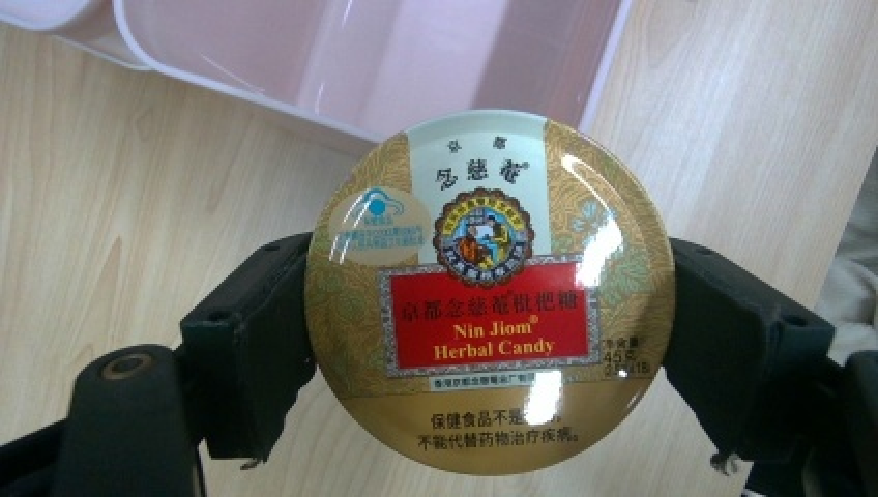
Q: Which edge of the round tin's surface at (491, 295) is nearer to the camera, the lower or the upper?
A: upper
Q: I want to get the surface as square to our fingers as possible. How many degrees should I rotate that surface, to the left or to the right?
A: turn it 2° right
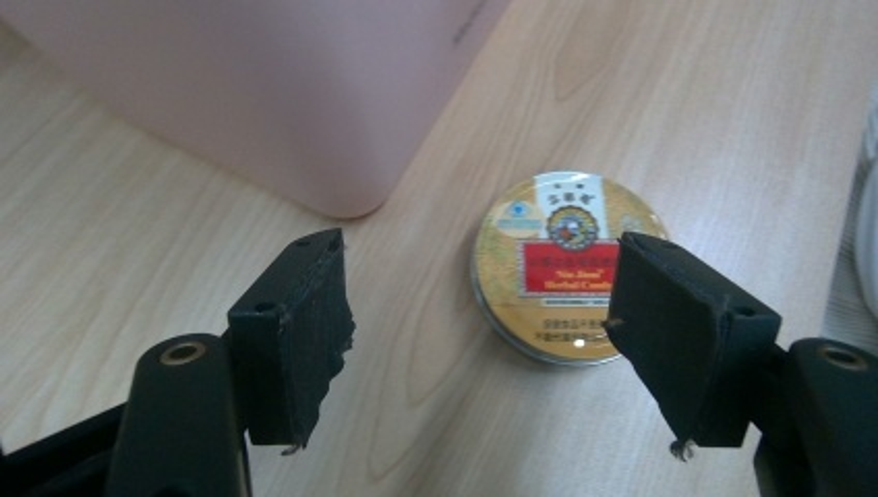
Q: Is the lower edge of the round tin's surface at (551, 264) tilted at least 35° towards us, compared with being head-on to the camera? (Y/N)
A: N
